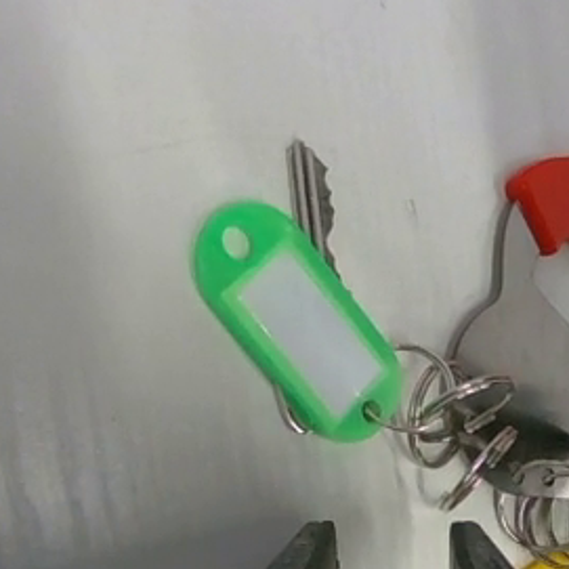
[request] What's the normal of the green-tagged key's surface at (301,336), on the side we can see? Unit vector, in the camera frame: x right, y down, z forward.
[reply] x=0.56, y=-0.15, z=-0.82
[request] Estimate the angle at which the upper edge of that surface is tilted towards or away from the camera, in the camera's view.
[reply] 7° away from the camera
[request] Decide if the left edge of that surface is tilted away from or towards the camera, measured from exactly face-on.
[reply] towards the camera
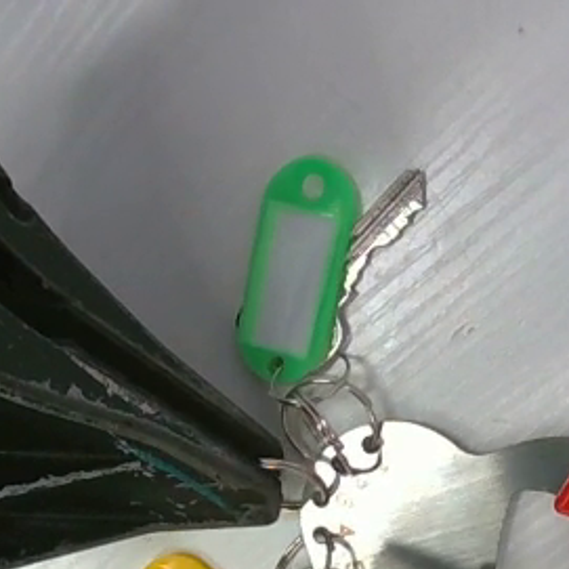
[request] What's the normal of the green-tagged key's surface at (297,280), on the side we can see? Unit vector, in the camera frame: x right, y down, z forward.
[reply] x=-0.35, y=-0.08, z=-0.93
